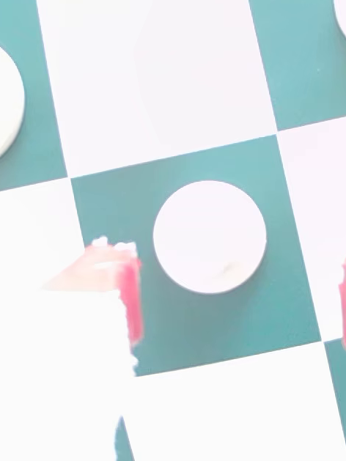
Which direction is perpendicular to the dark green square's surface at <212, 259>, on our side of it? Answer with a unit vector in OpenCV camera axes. x=-0.13, y=0.02, z=-0.99
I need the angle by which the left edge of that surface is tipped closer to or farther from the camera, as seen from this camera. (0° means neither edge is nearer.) farther from the camera by 5°
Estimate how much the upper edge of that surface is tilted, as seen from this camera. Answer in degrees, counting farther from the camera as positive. -3
